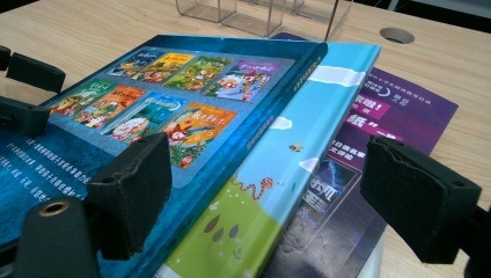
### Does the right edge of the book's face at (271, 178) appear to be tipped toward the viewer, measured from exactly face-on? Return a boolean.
True

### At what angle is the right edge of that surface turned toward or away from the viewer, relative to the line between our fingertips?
Toward by 12 degrees.

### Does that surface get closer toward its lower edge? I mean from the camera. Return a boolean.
True

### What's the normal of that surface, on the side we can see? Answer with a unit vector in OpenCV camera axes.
x=-0.19, y=-0.71, z=-0.68

